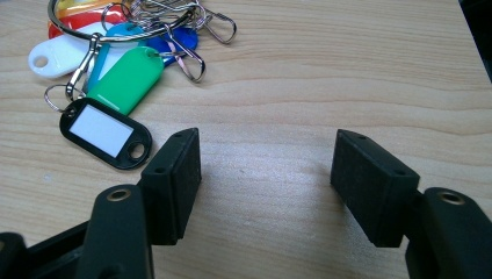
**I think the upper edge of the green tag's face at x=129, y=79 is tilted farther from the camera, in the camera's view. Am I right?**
Yes

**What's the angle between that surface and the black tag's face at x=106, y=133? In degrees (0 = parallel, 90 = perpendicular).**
14 deg

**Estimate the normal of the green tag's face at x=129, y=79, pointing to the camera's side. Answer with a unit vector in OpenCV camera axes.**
x=0.18, y=-0.24, z=-0.95

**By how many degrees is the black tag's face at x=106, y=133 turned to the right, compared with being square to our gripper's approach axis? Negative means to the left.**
-5

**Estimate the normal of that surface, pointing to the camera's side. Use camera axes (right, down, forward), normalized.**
x=-0.07, y=-0.28, z=-0.96

